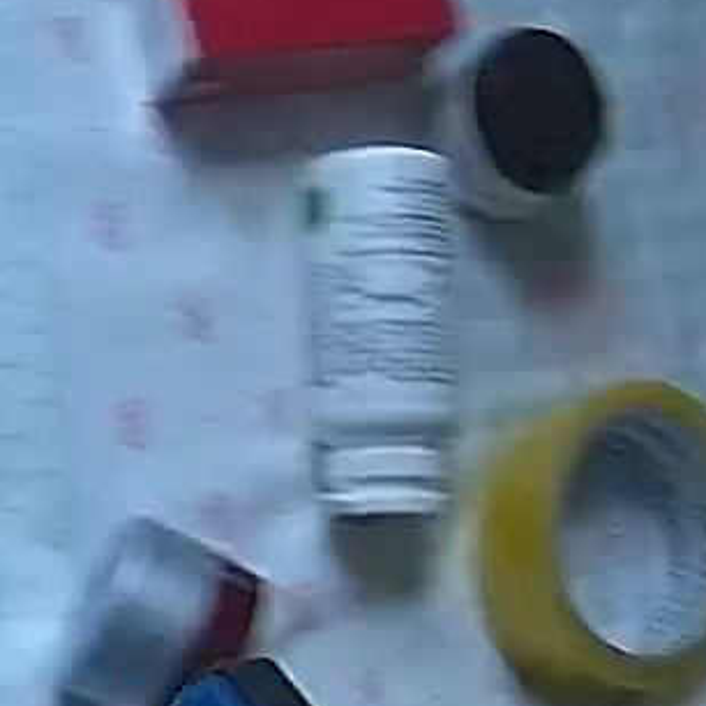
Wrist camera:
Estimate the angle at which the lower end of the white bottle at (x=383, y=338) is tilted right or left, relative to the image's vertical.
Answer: 1 deg right
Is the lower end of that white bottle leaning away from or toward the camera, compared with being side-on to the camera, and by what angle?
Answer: 2 deg toward the camera
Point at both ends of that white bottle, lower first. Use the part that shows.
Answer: (x=380, y=529) and (x=375, y=147)
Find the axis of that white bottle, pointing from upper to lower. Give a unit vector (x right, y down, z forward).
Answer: (0.02, 1.00, -0.02)
